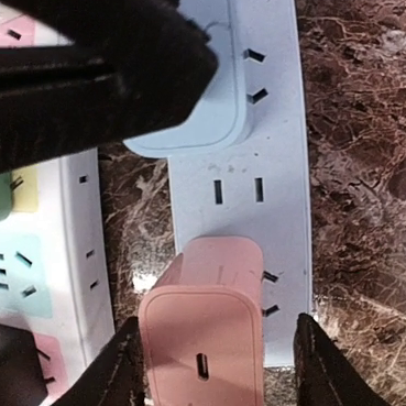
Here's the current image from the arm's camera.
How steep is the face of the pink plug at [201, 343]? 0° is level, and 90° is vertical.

2°

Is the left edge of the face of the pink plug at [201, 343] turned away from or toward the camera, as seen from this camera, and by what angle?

Away from the camera by 12°

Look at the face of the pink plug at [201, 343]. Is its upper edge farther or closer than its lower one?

Closer

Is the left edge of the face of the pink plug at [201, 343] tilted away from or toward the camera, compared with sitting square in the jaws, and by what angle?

Away from the camera by 8°

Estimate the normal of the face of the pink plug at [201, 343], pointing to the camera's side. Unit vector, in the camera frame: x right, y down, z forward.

[-0.18, 0.20, -0.96]

